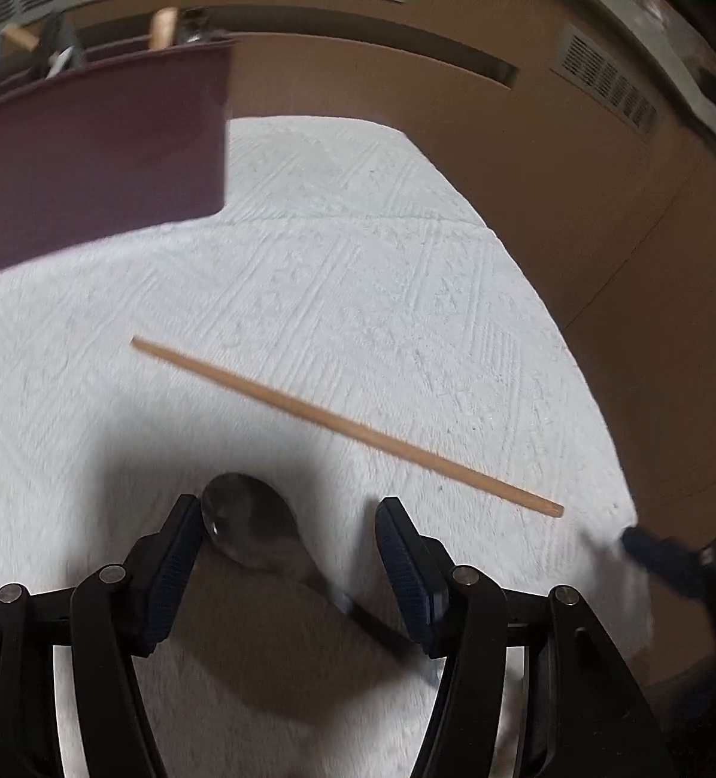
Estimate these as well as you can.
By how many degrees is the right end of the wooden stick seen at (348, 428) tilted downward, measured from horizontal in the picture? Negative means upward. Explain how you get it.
Ends: right (562, 515); left (131, 340)
Result: 22

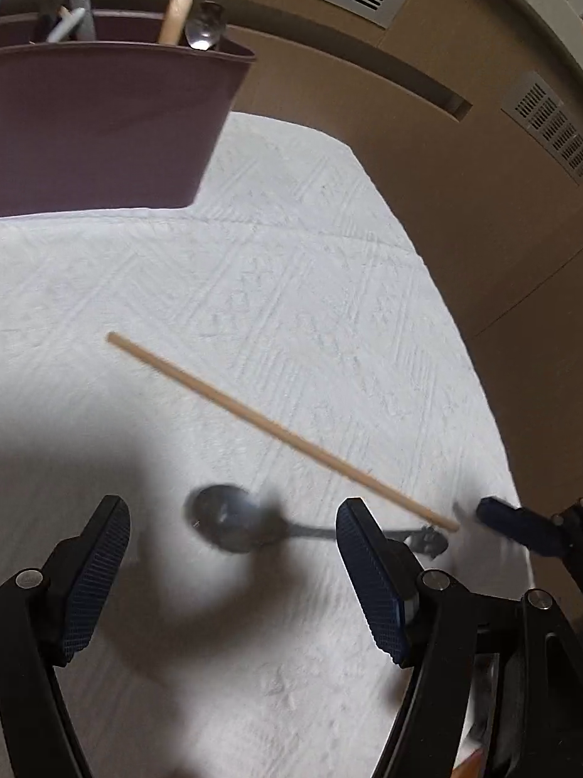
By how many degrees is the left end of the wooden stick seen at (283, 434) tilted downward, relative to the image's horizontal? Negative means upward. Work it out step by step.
Ends: left (107, 335); right (457, 531)
Result: -29

